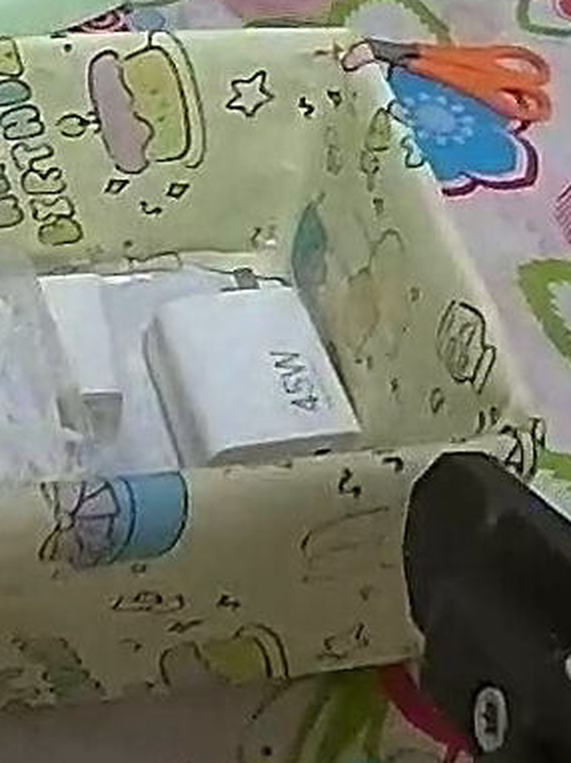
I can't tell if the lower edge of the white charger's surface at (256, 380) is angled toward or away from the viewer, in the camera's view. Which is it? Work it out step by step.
Normal (right, down, forward): x=0.16, y=-0.65, z=-0.75
Result: toward
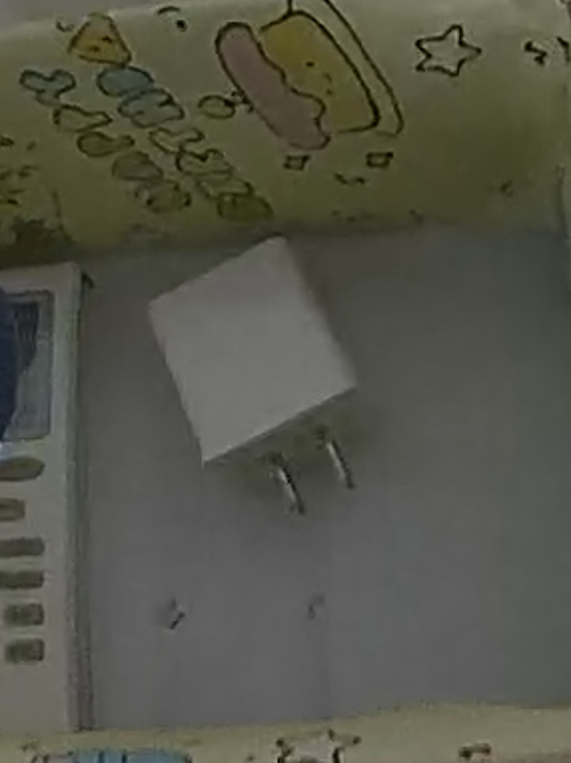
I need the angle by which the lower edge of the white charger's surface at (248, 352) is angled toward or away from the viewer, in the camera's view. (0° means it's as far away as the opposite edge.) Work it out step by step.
Normal (right, down, forward): x=-0.31, y=-0.35, z=-0.88
Result: toward by 23°
